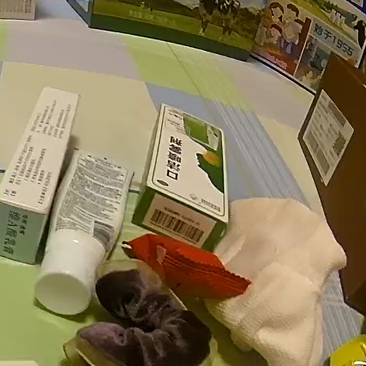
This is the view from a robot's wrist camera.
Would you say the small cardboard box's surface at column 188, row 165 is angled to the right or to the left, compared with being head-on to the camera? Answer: right
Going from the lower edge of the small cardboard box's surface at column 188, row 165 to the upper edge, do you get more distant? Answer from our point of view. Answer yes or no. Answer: yes
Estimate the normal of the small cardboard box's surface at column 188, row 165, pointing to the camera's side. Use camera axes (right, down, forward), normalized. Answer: [0.40, -0.73, -0.56]
